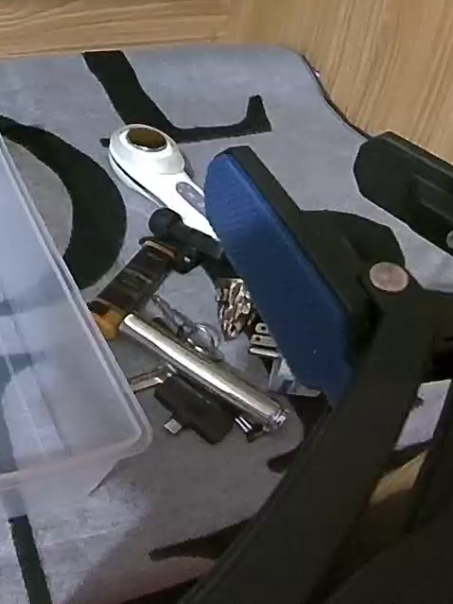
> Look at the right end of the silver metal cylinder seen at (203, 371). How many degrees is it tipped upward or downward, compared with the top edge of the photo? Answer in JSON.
{"direction": "down", "degrees": 32}
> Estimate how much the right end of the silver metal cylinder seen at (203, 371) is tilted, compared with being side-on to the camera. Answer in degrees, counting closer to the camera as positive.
1
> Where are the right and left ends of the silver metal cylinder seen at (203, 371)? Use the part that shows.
(285, 419) and (122, 319)
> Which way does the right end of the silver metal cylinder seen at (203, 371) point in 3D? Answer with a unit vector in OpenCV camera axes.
(0.84, 0.53, -0.06)
